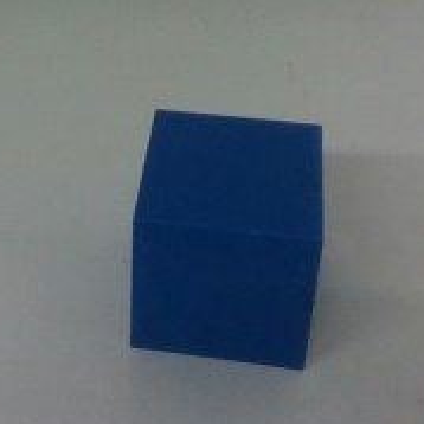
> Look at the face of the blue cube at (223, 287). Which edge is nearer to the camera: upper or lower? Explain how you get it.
Normal (right, down, forward): (-0.09, 0.72, -0.69)
Result: Upper
